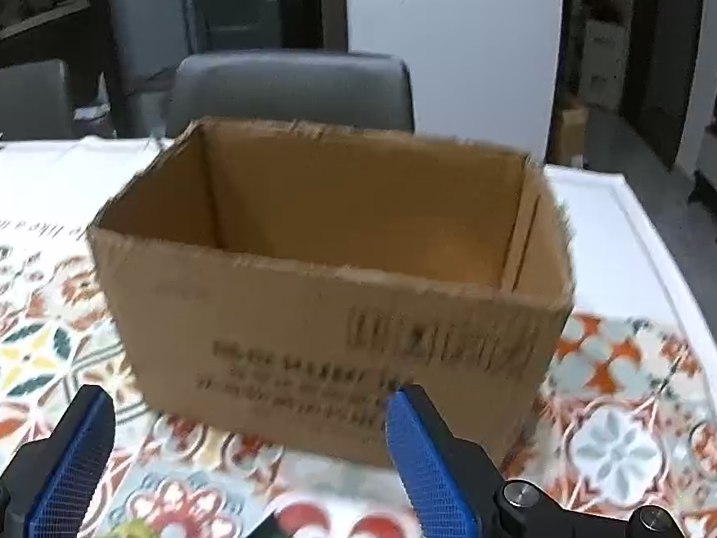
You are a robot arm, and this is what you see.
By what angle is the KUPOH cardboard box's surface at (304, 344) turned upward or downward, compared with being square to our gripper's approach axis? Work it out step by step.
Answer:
Normal (right, down, forward): x=-0.20, y=0.61, z=-0.77
Fingers: x=-0.21, y=-0.28, z=0.94
Result: 25° down
